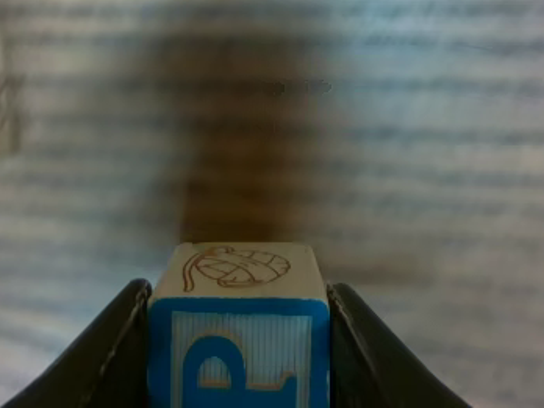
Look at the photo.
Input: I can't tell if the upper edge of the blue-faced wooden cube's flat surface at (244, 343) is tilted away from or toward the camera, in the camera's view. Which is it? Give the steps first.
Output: Normal (right, down, forward): x=0.11, y=0.15, z=-0.98
Result: Toward.
